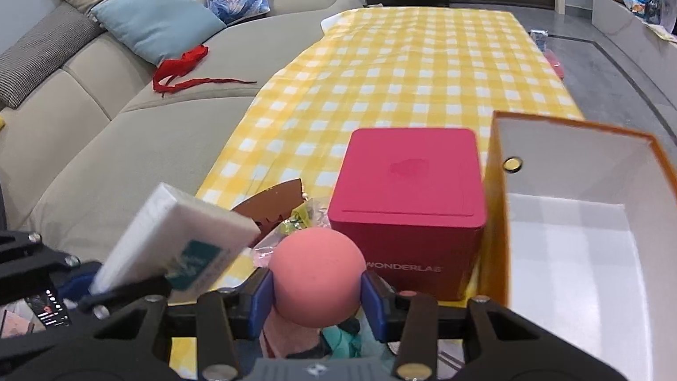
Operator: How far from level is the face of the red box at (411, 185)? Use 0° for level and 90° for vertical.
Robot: 0 degrees
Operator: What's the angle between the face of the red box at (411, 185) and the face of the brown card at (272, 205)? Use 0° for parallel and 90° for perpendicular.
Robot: 7 degrees
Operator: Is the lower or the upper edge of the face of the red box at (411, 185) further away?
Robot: Upper
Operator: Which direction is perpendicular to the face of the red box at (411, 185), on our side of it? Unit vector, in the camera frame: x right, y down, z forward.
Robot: (-0.19, -0.69, -0.70)
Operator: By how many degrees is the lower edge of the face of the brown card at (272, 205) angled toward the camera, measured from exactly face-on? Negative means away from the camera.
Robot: 51
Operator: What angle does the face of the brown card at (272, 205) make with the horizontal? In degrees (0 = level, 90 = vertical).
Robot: 7 degrees
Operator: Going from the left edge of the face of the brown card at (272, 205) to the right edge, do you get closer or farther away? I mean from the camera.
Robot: Closer
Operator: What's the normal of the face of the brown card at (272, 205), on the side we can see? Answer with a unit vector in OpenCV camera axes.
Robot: (-0.16, -0.78, -0.61)
